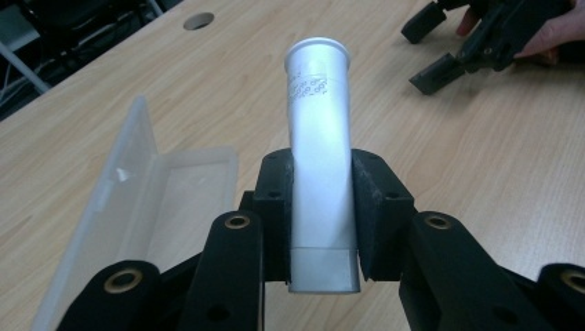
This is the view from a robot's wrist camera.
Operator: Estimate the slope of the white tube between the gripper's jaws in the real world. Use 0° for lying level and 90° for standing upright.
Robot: 14 degrees
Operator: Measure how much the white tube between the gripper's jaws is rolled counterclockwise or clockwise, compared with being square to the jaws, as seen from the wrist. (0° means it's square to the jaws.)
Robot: 0 degrees
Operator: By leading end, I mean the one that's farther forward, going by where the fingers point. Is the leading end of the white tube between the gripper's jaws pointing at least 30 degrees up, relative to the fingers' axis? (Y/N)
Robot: Y
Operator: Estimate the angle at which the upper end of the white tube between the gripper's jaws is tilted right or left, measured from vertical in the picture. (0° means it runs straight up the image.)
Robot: left by 2 degrees
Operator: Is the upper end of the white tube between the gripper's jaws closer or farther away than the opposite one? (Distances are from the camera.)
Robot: farther away
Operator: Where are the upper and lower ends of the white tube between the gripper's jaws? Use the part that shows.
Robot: <316, 37> and <327, 291>
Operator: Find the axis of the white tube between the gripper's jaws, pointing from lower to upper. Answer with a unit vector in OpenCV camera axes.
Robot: [0.00, -0.93, 0.36]
